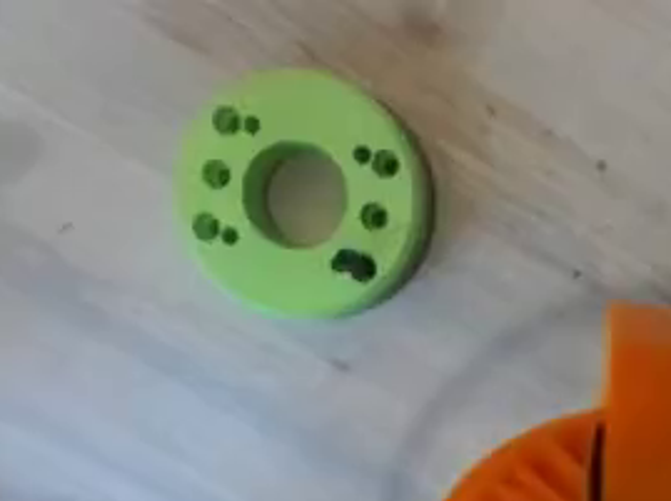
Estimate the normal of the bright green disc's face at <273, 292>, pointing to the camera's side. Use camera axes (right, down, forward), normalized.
[-0.31, -0.04, -0.95]
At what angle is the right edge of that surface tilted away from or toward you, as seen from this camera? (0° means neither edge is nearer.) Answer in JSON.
{"direction": "toward", "degrees": 21}
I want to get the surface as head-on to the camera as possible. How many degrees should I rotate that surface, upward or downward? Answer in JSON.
{"turn": "none", "degrees": 0}
